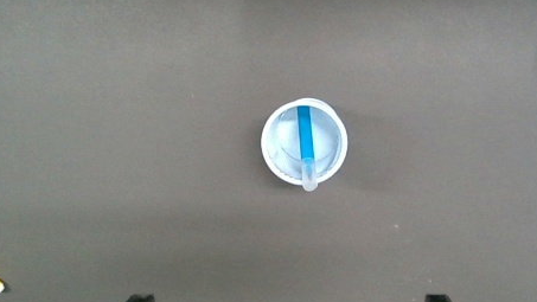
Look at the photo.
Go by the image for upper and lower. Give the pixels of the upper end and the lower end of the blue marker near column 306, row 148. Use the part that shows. column 303, row 105 and column 309, row 191
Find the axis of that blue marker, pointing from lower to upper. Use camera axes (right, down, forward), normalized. (-0.01, -0.79, 0.61)
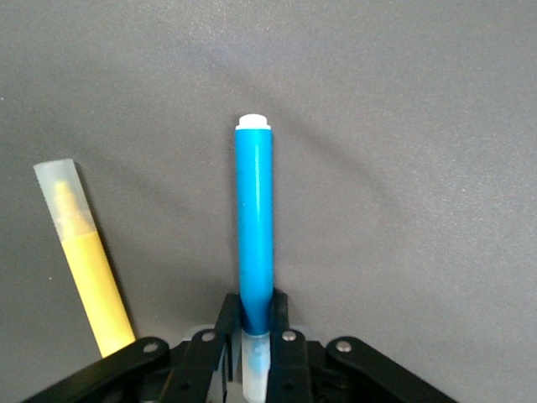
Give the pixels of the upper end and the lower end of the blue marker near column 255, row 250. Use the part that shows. column 254, row 114 and column 256, row 402
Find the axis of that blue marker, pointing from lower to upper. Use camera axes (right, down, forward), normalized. (0.00, -0.99, -0.17)
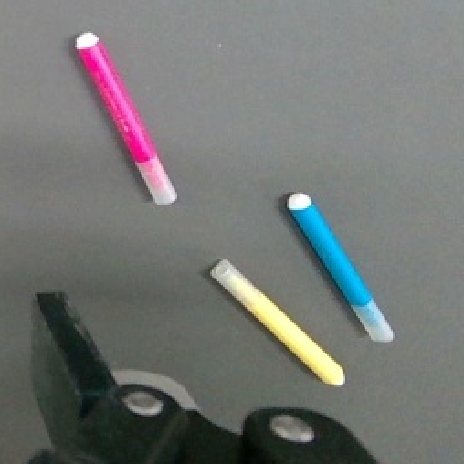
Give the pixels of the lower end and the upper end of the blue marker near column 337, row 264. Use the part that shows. column 386, row 342 and column 293, row 194
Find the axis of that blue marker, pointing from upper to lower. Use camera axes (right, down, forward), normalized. (0.42, 0.73, 0.55)
